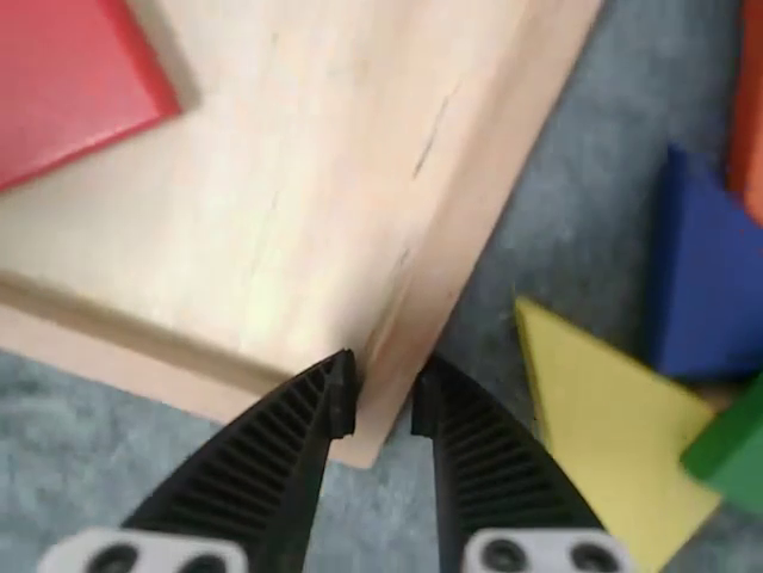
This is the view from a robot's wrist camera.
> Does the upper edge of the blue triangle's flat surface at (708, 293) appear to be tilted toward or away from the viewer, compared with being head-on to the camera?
Toward
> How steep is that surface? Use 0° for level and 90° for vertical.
3°
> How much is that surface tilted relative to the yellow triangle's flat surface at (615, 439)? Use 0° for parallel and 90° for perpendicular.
1°
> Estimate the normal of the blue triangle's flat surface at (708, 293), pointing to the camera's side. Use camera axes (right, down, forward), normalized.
x=-0.06, y=0.33, z=-0.94
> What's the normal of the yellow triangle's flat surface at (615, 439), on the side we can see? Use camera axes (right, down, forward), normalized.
x=-0.06, y=0.32, z=-0.95
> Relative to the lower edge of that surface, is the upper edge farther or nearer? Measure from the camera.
Nearer
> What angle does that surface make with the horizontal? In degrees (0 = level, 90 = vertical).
3°
